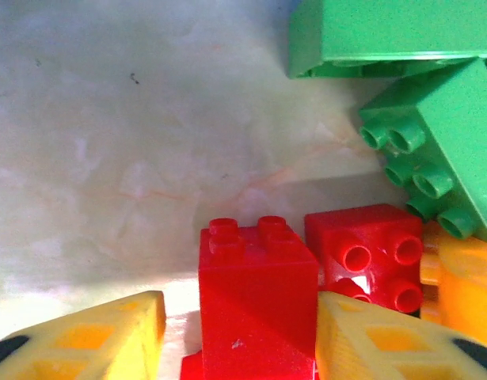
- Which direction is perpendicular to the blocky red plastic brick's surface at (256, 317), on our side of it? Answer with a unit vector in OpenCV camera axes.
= x=0.11, y=0.22, z=-0.97
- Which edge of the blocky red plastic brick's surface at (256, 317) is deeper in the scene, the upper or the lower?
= The lower edge
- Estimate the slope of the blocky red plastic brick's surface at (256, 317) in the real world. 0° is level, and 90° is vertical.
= 1°
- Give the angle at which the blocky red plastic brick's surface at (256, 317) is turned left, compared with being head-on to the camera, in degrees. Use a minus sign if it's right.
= -10
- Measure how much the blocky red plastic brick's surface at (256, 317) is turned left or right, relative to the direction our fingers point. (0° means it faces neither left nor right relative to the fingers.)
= Right by 6°
